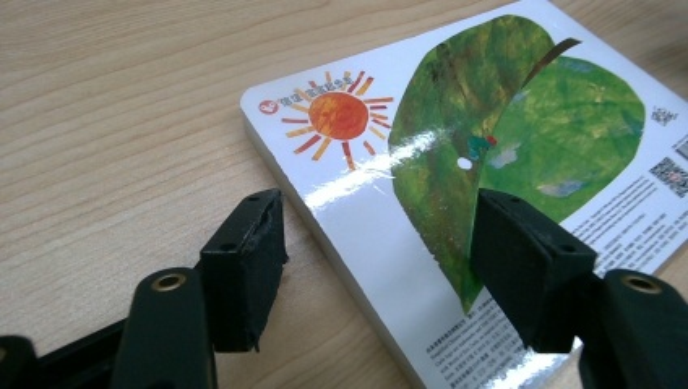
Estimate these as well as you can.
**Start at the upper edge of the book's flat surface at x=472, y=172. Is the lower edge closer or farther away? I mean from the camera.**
Closer.

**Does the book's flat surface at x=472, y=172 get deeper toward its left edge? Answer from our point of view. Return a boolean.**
False

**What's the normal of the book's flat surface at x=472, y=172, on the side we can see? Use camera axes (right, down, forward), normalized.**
[0.12, -0.47, -0.87]

